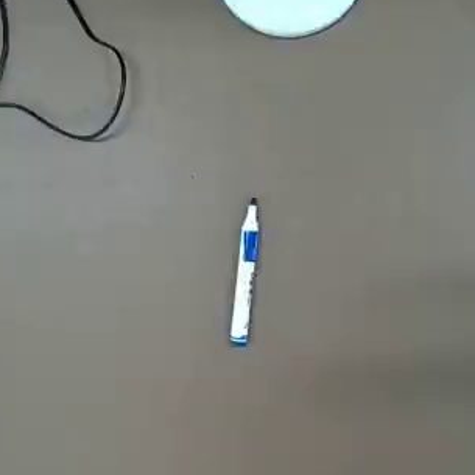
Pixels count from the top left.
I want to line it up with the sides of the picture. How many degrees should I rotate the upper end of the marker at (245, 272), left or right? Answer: turn it left by 6 deg
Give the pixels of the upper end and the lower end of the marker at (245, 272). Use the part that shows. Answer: (253, 198) and (238, 346)
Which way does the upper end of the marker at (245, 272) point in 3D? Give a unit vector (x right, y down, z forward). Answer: (0.10, -0.99, 0.03)
